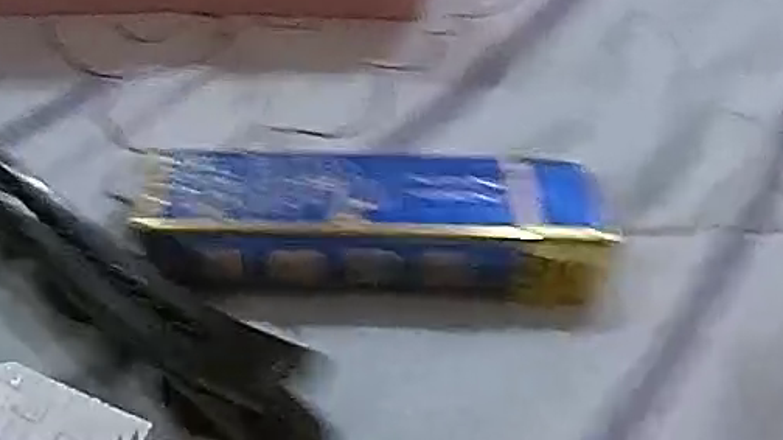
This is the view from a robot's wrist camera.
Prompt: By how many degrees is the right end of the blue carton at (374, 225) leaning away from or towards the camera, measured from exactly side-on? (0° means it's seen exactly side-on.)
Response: 7° away from the camera

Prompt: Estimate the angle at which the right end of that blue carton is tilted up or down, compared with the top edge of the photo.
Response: 3° down

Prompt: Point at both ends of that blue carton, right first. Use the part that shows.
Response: (619, 238) and (127, 216)

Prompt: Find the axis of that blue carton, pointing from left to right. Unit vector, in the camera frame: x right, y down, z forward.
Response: x=0.99, y=0.04, z=0.13

